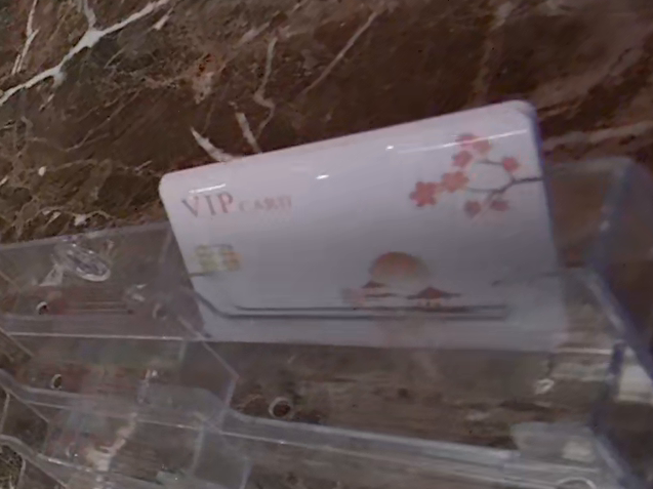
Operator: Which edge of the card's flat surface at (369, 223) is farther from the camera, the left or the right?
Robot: the left edge
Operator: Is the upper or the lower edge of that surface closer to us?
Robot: the upper edge
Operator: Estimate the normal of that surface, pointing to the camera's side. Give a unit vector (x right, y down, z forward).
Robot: (-0.43, 0.45, -0.78)
